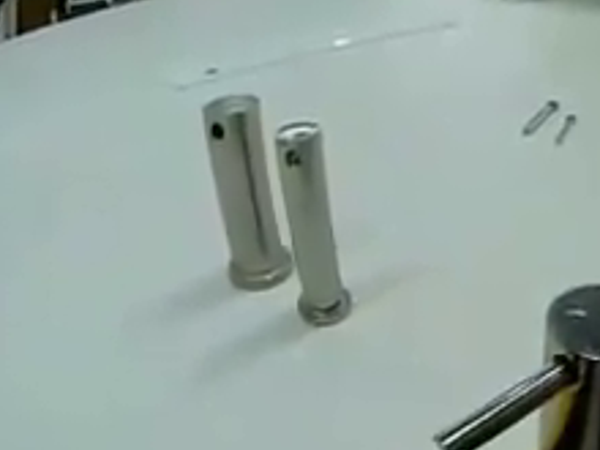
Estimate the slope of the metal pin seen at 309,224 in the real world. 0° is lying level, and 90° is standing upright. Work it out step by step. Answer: Ends: upper 296,122; lower 328,325
Axis, lower to upper (right, down, forward): (-0.14, -0.84, -0.53)
Up: (-0.14, -0.85, -0.51)
Result: 89 deg.
